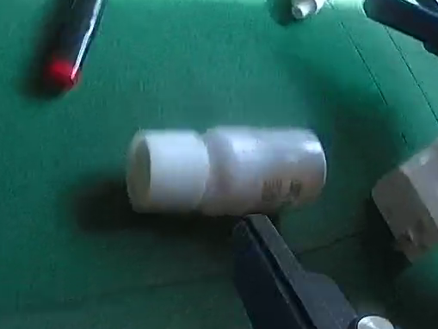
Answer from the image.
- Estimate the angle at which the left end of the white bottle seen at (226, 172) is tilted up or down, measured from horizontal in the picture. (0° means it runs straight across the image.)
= 1 degree down.
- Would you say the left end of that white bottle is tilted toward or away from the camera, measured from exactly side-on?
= Toward.
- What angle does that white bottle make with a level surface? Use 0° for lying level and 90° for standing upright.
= 4 degrees.
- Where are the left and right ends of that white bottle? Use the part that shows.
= (126, 173) and (325, 169)
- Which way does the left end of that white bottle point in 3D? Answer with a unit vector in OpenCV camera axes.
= [-0.90, 0.00, -0.44]
